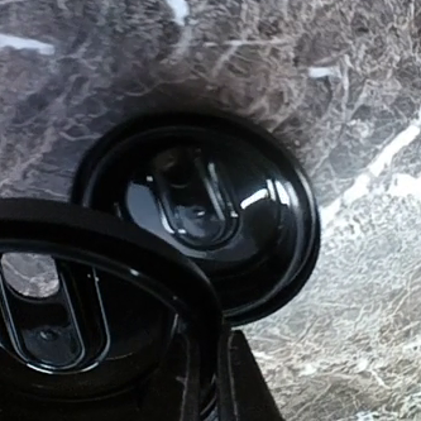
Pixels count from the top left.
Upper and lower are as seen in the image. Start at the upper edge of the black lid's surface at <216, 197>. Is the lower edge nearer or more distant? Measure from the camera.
more distant
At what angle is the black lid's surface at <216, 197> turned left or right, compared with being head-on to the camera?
left by 3°
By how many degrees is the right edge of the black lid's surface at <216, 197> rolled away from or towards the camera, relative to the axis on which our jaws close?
towards the camera by 4°
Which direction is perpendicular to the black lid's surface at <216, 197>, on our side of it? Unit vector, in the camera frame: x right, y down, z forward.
x=-0.06, y=0.39, z=-0.92
